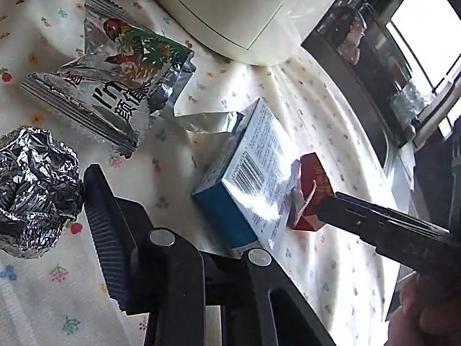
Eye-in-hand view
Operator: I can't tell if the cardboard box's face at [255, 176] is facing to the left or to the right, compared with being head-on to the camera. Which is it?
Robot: Right.
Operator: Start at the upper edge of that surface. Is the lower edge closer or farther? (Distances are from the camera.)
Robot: Closer.
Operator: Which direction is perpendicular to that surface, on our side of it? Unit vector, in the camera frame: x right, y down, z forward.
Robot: x=0.76, y=-0.36, z=-0.54
